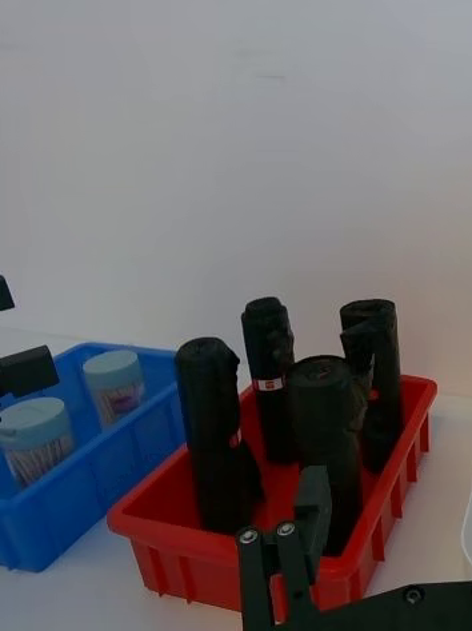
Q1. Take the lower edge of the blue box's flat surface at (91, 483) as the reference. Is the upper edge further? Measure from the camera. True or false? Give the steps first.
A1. Normal (right, down, forward): x=0.84, y=0.15, z=-0.52
Result: False.

